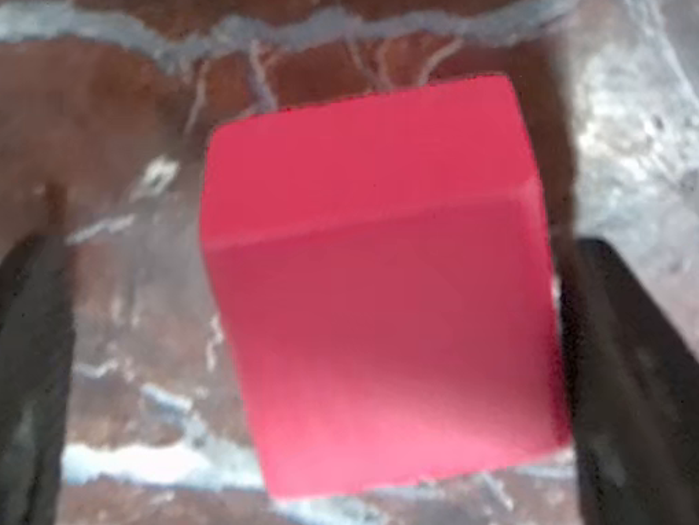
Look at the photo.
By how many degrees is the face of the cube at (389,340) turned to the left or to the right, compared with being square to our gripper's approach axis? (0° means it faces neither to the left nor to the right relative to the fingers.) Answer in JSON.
{"direction": "left", "degrees": 3}
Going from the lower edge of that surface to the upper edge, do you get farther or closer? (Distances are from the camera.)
Closer
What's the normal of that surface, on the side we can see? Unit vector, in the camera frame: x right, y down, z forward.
x=-0.01, y=0.67, z=-0.74
